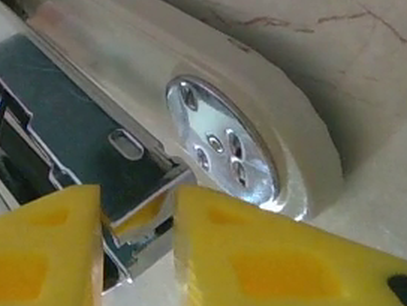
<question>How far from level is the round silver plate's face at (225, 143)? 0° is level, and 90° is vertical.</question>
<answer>6 degrees</answer>
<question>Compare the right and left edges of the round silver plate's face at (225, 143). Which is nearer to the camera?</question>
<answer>the right edge</answer>
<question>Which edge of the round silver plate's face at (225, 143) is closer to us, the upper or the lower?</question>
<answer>the upper edge</answer>
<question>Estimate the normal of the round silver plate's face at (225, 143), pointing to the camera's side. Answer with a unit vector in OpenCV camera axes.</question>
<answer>x=-0.76, y=0.51, z=-0.41</answer>
